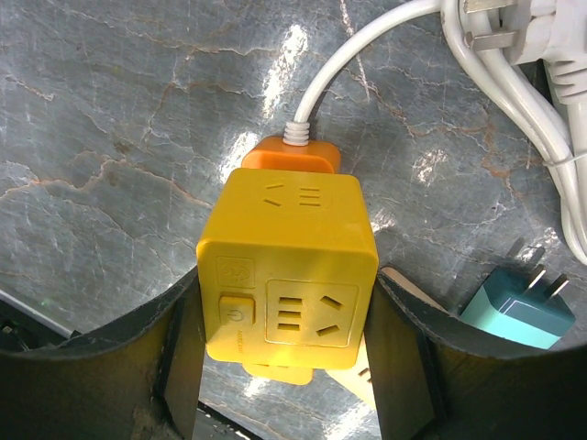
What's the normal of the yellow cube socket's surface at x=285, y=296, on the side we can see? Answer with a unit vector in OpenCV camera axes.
[-0.03, 0.43, -0.90]

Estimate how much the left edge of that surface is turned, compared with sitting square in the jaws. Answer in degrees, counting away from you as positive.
2

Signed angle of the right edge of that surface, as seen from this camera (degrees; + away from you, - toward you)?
-3

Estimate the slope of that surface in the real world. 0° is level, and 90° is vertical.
11°

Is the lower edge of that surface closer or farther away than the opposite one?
Farther away

